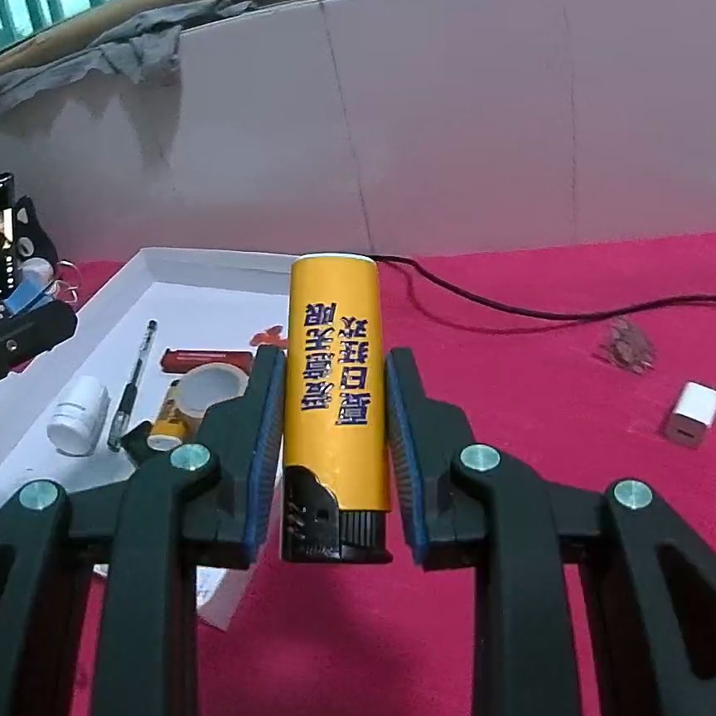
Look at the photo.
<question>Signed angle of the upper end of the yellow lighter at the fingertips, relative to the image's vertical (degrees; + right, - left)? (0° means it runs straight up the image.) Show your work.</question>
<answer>Ends: upper (335, 253); lower (336, 564)
Result: 0</answer>
